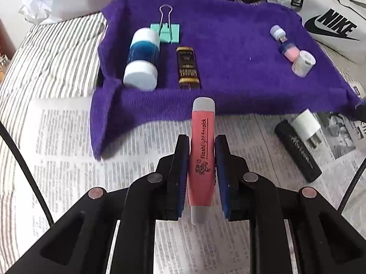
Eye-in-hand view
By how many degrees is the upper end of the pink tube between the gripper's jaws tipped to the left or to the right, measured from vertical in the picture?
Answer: Right by 3 degrees
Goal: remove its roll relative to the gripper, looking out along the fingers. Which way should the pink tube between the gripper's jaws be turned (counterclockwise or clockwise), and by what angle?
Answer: Turn it CCW by 3 degrees
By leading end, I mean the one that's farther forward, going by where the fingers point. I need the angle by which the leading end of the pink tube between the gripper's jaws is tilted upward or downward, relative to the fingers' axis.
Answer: Up by 47 degrees
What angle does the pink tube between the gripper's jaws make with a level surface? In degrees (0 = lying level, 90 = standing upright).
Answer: 12 degrees
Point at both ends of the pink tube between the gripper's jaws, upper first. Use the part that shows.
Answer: (205,97) and (199,224)
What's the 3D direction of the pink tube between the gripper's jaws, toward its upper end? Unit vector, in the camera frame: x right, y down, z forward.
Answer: x=0.08, y=-0.97, z=0.23
